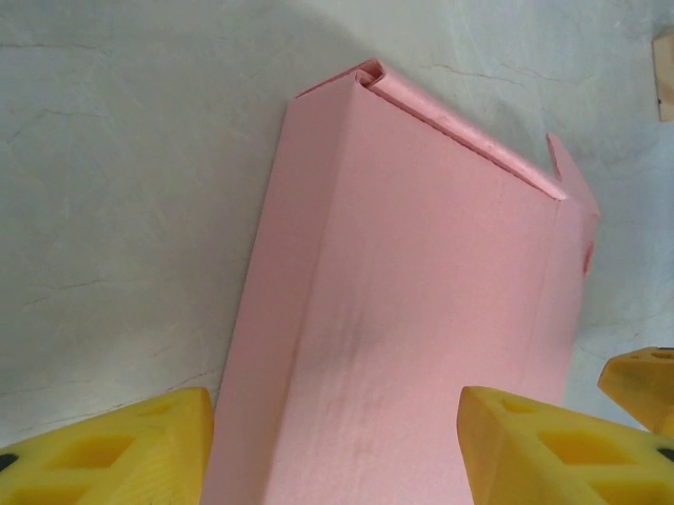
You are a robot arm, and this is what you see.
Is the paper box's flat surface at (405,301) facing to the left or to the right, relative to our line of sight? right
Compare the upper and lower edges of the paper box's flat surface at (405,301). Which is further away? lower
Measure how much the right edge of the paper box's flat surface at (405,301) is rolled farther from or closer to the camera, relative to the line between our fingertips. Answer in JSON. {"direction": "farther", "degrees": 35}
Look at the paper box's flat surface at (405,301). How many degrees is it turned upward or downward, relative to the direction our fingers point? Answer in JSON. {"direction": "up", "degrees": 19}
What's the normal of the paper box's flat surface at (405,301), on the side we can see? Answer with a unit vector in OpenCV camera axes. (0.59, 0.09, -0.80)
